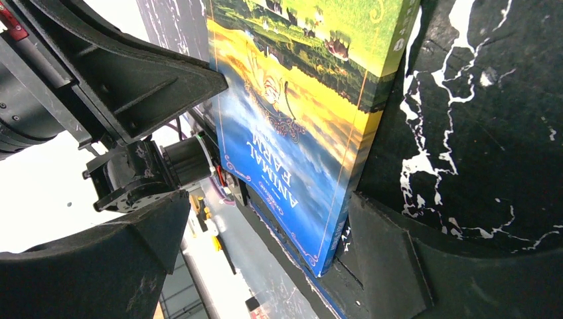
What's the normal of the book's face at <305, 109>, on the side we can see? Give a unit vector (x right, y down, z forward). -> [-0.82, 0.39, -0.42]
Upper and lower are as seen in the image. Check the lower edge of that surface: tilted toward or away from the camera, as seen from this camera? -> away
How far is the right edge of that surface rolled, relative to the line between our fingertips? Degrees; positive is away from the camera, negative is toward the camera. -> -56
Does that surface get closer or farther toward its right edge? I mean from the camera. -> closer
